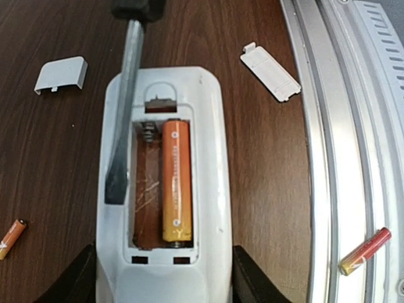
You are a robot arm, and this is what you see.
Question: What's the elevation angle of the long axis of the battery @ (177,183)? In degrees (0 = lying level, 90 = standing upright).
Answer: 4°

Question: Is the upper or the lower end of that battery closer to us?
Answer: lower

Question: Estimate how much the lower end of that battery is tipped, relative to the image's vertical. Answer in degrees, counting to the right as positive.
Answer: 1

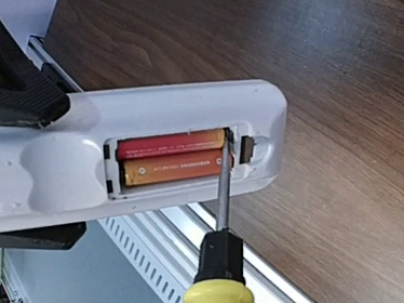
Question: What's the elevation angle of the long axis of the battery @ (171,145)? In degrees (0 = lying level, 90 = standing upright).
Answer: 63°

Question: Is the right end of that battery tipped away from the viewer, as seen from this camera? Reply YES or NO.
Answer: YES

